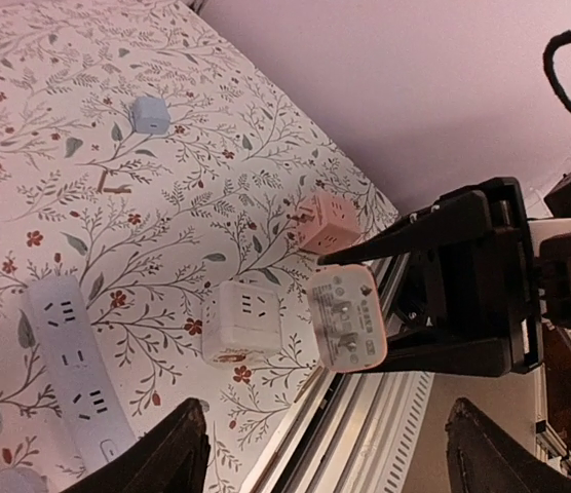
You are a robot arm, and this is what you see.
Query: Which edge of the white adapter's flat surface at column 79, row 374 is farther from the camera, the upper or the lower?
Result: Upper
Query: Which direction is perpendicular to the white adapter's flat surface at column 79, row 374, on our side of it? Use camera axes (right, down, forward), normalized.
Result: (0.53, -0.51, -0.68)
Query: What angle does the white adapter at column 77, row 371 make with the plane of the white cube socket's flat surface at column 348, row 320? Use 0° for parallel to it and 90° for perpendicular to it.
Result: 8 deg
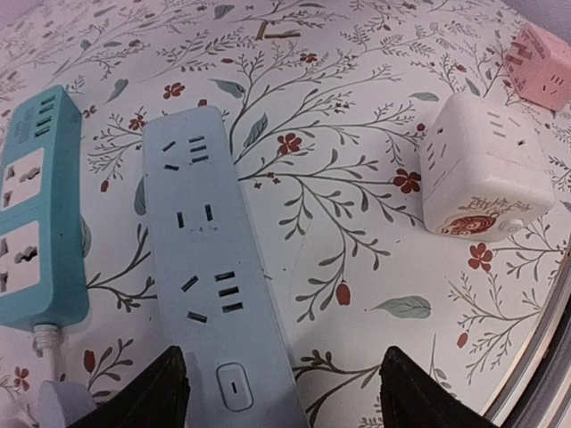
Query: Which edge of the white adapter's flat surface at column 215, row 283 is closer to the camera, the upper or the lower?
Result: Lower
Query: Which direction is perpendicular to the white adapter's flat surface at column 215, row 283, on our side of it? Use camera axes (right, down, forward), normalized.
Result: (0.04, -0.42, -0.91)
